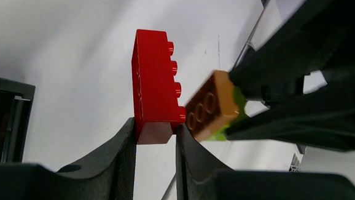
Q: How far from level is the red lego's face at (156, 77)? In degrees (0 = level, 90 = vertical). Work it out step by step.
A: Normal (right, down, forward): x=0.39, y=-0.48, z=-0.78
Up: x=0.72, y=0.07, z=-0.69
Result: 38 degrees.
